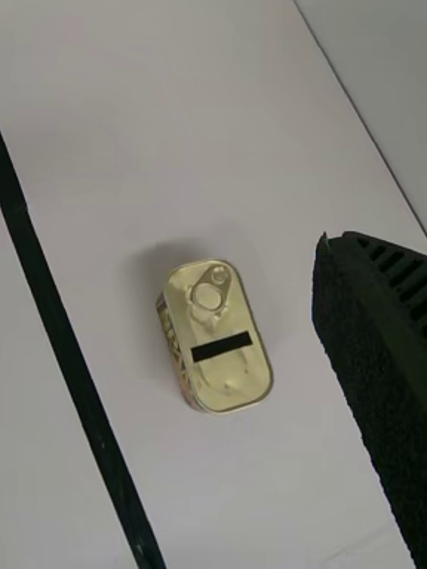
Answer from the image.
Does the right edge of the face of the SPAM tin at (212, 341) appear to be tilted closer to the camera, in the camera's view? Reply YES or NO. NO
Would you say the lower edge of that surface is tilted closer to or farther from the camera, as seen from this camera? Closer.
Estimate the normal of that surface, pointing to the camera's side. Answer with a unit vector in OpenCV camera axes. [0.22, -0.23, -0.95]
